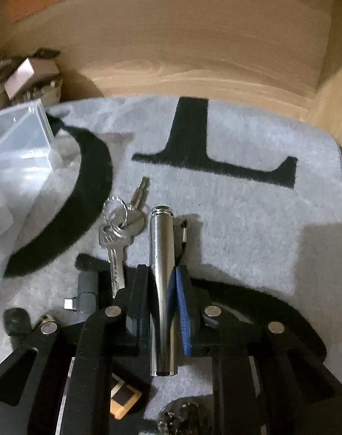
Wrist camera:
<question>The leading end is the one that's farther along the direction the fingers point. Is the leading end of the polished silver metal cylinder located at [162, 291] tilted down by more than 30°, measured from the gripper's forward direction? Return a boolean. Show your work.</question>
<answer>Ends: upper [162, 205]; lower [162, 376]
Axis, lower to upper (right, down, forward): (-0.02, -0.87, 0.49)
Fingers: (-0.05, -0.24, 0.97)
Result: False</answer>
